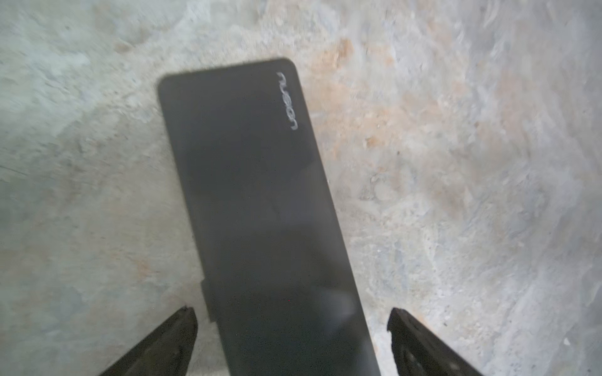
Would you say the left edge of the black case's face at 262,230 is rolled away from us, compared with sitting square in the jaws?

No.

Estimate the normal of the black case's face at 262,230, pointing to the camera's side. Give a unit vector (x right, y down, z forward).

(0.23, -0.15, -0.96)

